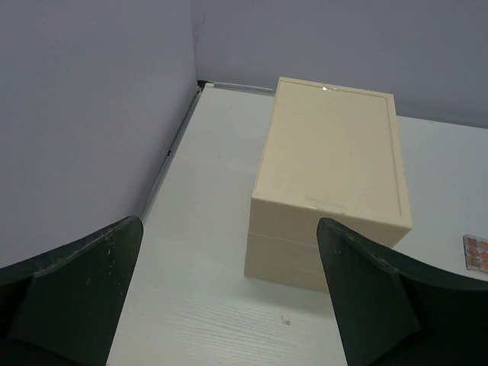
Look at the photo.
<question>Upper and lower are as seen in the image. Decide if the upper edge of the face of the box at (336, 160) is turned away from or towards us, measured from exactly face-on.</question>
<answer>away from us</answer>
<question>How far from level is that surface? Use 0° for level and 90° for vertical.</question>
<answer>1 deg</answer>
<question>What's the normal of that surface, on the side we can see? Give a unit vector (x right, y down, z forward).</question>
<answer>x=0.04, y=-0.59, z=-0.80</answer>
